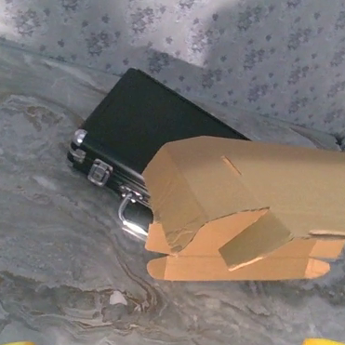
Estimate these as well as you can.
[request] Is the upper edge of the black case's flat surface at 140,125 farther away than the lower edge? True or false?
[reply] True
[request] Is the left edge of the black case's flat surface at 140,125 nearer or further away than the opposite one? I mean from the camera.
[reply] Nearer
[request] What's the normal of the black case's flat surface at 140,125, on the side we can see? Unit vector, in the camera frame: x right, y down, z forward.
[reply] (0.43, -0.59, -0.68)
